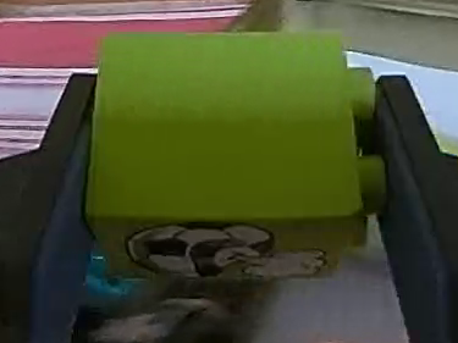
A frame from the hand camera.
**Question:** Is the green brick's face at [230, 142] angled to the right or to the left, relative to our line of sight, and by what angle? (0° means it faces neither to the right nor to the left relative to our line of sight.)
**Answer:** 0 degrees

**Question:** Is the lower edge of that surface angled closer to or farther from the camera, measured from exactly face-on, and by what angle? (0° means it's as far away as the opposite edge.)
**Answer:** Closer by 22 degrees

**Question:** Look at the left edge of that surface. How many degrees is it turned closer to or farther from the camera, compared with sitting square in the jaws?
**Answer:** 0 degrees

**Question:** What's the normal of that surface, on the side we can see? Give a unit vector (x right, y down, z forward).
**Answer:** [0.00, -0.35, -0.94]

